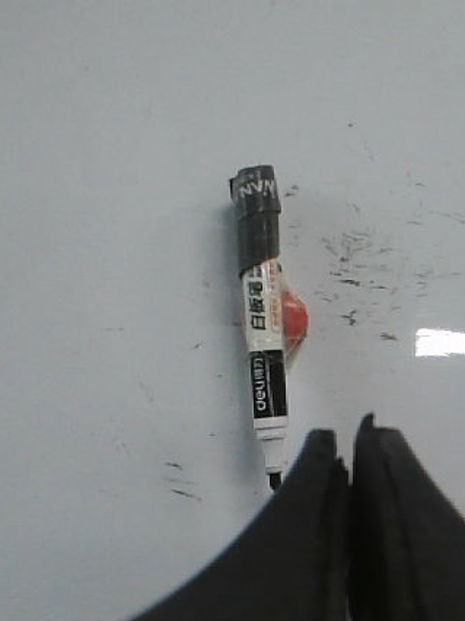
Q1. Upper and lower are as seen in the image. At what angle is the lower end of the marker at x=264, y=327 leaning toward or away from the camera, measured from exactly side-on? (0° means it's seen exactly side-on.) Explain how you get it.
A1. Ends: lower x=274, y=489; upper x=254, y=165
Axis, upper to lower (right, down, forward): x=0.06, y=0.99, z=-0.08
Result: 3 degrees toward the camera

